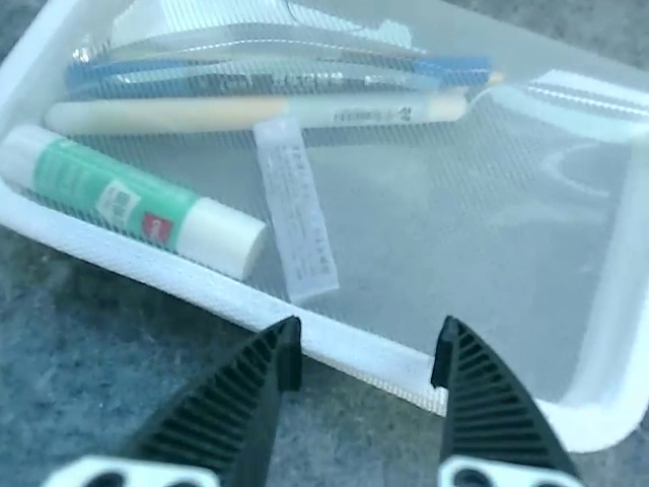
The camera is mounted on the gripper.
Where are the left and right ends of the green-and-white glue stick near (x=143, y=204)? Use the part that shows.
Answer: (x=1, y=143) and (x=259, y=254)
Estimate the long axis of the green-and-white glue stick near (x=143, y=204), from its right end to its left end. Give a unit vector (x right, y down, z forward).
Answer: x=-0.91, y=-0.40, z=-0.05
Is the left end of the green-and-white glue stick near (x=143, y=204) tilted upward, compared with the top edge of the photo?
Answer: Yes.
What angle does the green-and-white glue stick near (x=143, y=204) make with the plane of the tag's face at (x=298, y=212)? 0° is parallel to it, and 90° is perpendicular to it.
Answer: 7°.
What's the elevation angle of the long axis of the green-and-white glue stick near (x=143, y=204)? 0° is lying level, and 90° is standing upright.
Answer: 7°.
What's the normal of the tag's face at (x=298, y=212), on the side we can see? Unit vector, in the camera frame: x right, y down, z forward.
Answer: x=0.04, y=-0.25, z=-0.97
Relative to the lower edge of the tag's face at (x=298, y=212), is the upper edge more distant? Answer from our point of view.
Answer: Yes.
